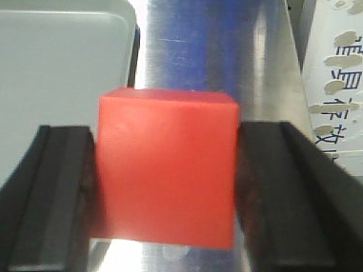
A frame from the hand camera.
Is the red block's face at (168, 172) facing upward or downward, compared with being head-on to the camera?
Down
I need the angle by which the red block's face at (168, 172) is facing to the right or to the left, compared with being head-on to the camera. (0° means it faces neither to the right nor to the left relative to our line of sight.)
Left by 4°
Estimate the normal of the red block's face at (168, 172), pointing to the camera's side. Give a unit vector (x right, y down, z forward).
[-0.03, 0.25, -0.97]
